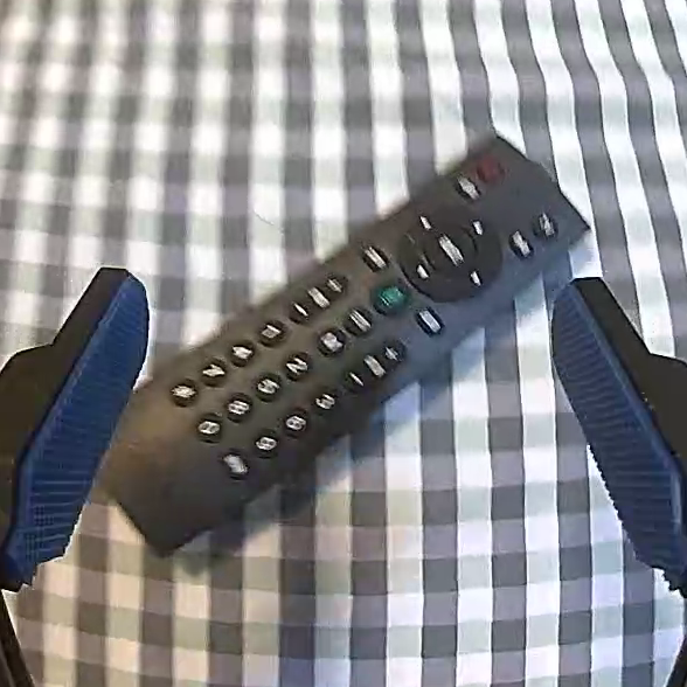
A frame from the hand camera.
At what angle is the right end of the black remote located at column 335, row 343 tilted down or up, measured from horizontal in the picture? Up by 37°
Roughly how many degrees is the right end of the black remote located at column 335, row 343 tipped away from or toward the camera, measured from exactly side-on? Away by 8°
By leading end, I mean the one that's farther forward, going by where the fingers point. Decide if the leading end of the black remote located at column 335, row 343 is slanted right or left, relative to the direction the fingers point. Right
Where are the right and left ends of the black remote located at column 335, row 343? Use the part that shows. column 548, row 172 and column 113, row 497
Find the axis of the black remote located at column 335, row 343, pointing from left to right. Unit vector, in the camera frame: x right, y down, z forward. [0.78, -0.61, 0.13]
